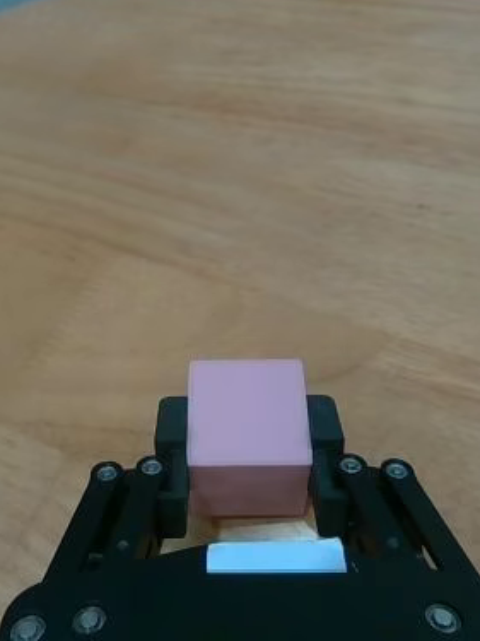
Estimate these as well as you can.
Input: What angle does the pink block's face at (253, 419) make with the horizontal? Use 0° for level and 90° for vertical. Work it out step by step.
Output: Normal (right, down, forward): x=-0.02, y=-0.68, z=-0.73
Up: x=-0.14, y=-0.55, z=-0.83
Result: 12°.
